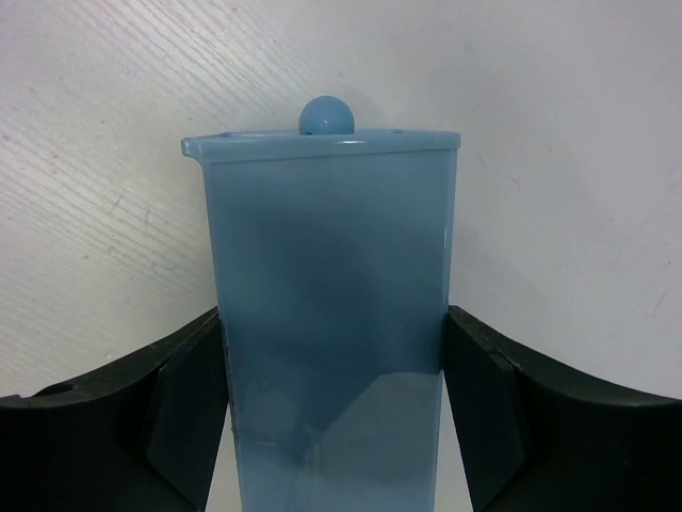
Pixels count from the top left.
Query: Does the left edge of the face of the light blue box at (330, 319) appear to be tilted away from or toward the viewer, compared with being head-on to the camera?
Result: Toward the viewer.
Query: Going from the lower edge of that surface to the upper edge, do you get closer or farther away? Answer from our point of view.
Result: Closer.
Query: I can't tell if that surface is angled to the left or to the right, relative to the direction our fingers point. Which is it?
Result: To the right.
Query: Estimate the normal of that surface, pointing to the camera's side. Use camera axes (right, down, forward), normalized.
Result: (0.16, 0.27, -0.95)
